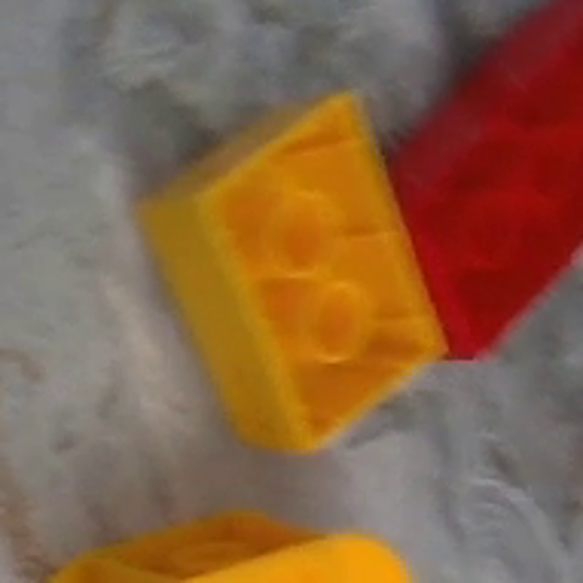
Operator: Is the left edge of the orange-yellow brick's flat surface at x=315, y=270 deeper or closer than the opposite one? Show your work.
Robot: Normal (right, down, forward): [0.58, 0.00, -0.82]
Result: Closer
